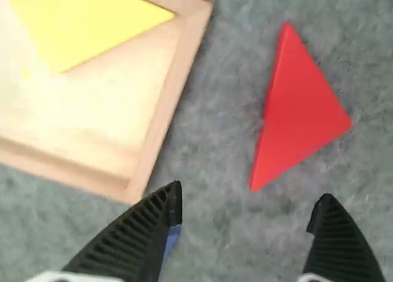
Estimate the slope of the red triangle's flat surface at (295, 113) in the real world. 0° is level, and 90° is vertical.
2°
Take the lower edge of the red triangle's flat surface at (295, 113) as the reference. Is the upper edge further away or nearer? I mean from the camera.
nearer
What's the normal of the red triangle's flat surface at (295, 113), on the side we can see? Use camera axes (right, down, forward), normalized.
x=-0.02, y=0.37, z=-0.93
